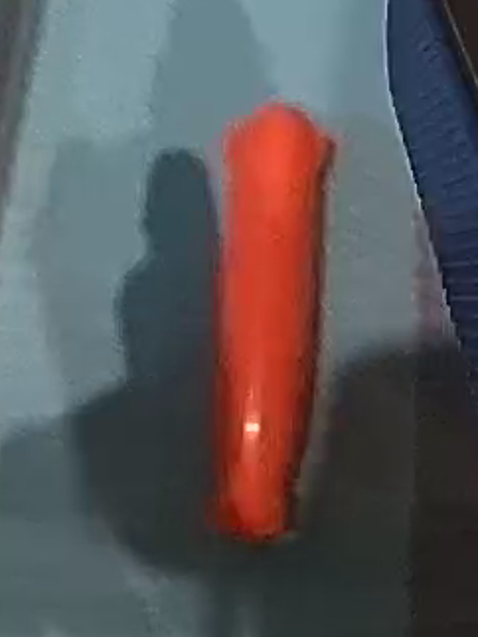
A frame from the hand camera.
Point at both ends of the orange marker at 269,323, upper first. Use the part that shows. 279,103 and 257,541
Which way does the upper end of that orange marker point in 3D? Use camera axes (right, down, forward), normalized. [0.05, -0.98, 0.19]
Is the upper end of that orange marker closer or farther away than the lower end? Farther away
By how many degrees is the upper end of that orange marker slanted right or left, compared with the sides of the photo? 3 degrees right
